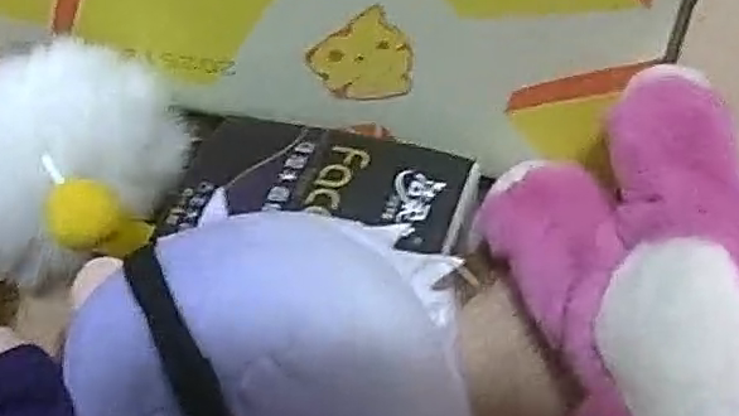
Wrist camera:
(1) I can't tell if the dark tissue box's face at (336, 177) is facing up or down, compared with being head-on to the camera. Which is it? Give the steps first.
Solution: Normal (right, down, forward): x=-0.02, y=-0.70, z=-0.71
Result: Up
